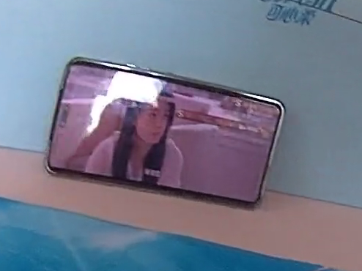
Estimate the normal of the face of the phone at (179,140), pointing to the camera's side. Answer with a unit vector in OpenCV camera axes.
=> [-0.02, 0.03, -1.00]
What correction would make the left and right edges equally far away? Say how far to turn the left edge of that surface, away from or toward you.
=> turn it 1 degree toward me
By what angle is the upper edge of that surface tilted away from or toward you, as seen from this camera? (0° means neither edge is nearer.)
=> 2 degrees toward
